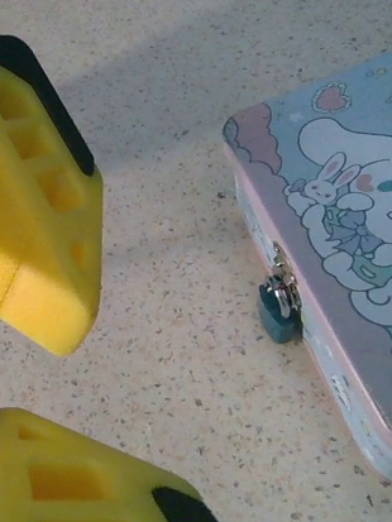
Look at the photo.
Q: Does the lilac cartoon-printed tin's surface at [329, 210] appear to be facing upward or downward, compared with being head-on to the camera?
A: up
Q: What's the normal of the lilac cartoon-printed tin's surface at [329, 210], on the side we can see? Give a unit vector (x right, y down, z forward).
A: x=-0.13, y=-0.49, z=-0.86
